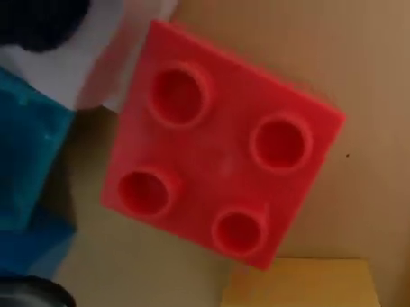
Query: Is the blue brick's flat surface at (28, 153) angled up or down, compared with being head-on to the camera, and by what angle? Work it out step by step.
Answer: Normal (right, down, forward): (-0.05, 0.37, -0.93)
Result: 25 degrees down
